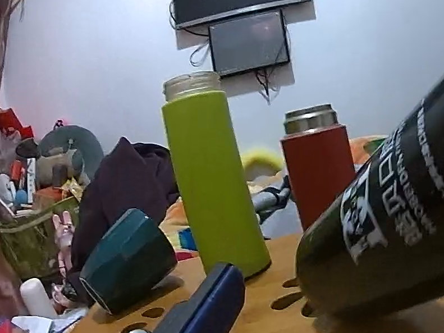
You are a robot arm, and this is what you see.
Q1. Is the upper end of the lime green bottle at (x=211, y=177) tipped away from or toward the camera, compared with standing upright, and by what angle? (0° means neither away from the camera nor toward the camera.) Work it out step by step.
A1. Ends: upper (x=190, y=73); lower (x=243, y=279)
Axis, lower to upper (right, down, forward): x=-0.25, y=-0.97, z=-0.05
Up: x=-0.24, y=-0.97, z=-0.06
Result: 1° away from the camera

